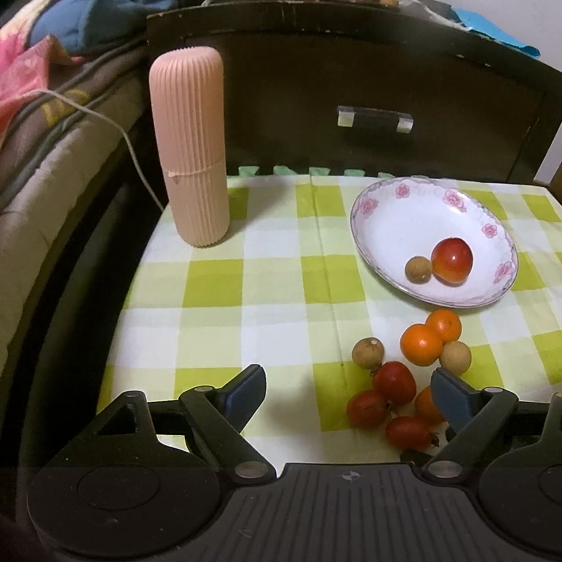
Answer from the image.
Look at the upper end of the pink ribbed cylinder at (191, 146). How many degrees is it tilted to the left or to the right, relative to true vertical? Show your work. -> Ends: upper (184, 48); lower (206, 245)
Axis, lower to upper (right, down, forward): [0.01, -0.62, -0.79]
Up: [-0.02, -0.61, -0.79]
Result: to the right by 2°
